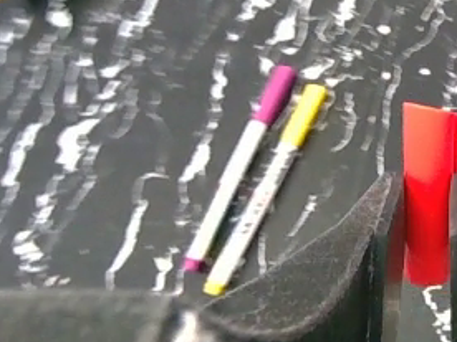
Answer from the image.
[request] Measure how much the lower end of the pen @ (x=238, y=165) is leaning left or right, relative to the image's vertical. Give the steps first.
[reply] Ends: lower (x=186, y=270); upper (x=288, y=66)
Result: 27 degrees left.
